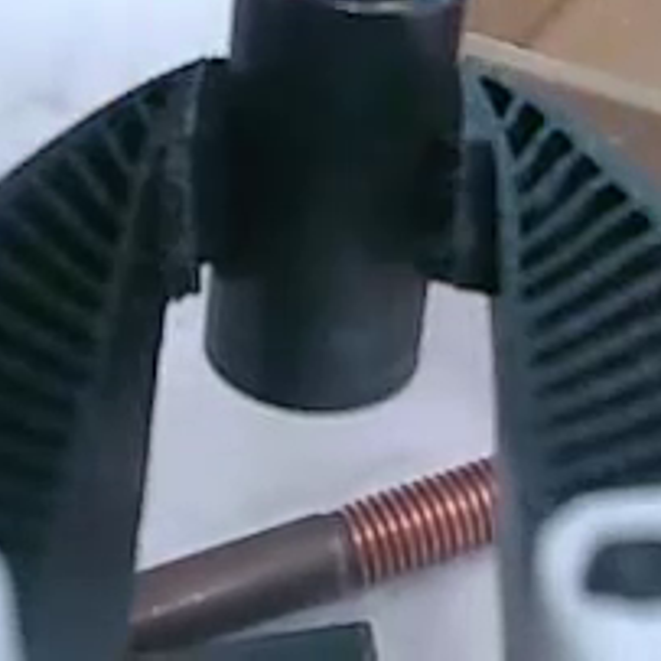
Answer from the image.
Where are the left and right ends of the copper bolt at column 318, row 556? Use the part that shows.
column 126, row 617 and column 502, row 498

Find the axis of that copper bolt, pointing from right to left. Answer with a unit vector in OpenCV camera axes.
[-0.96, 0.24, -0.17]

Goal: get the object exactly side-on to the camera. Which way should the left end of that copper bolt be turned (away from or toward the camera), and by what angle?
turn it away from the camera by 7 degrees

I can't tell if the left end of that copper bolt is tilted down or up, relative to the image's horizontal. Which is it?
down

